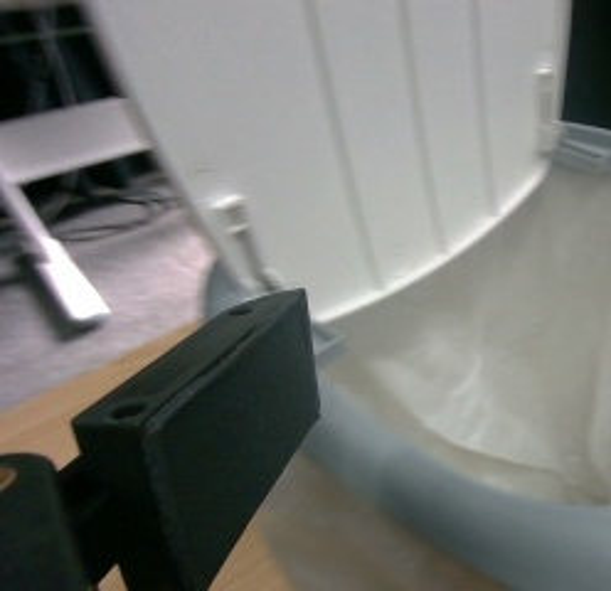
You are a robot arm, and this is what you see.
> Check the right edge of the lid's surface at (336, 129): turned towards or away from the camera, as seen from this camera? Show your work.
Normal (right, down, forward): (0.54, 0.32, -0.78)
Result: away
